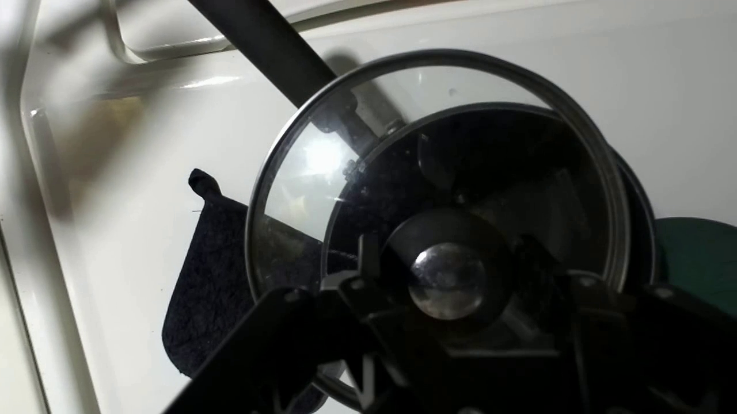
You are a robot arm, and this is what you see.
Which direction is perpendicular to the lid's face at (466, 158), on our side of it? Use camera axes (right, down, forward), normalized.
x=0.01, y=0.07, z=-1.00

